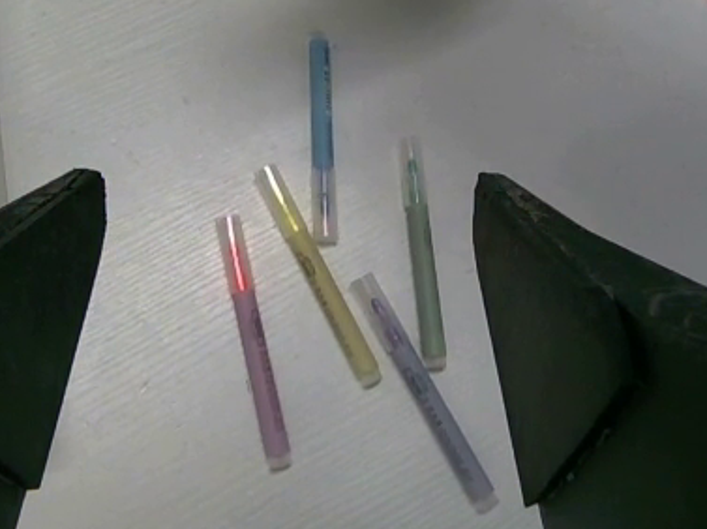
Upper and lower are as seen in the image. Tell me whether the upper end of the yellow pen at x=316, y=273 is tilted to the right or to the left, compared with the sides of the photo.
Left.

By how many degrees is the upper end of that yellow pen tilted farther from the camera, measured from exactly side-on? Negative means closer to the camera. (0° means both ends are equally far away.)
8

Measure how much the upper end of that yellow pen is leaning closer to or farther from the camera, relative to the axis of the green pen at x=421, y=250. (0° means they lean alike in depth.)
3° closer.

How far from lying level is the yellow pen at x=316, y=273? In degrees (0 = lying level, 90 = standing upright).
1°.

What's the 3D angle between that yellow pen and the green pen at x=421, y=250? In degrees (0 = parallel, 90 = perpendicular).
24°.

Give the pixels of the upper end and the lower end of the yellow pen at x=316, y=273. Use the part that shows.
x=262, y=168 and x=374, y=385

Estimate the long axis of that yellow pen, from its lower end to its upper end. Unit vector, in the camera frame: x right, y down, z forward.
[-0.47, -0.87, 0.12]

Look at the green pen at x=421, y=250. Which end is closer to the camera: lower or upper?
Lower.

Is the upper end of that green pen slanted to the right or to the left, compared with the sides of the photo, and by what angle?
7° left.

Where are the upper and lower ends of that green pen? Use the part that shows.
x=408, y=137 and x=436, y=370

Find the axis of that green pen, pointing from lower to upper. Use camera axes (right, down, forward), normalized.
[-0.08, -0.98, 0.20]

